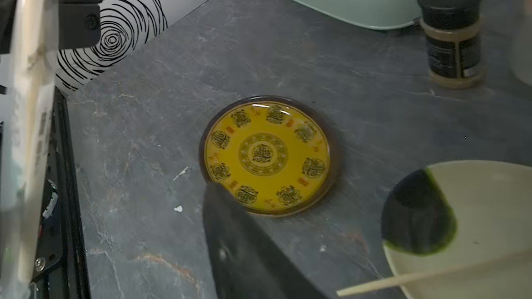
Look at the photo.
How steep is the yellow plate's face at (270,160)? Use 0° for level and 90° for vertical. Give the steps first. Normal (right, down, forward): (-0.23, -0.56, -0.80)
Up: (-0.22, -0.56, -0.80)
Result: 0 degrees
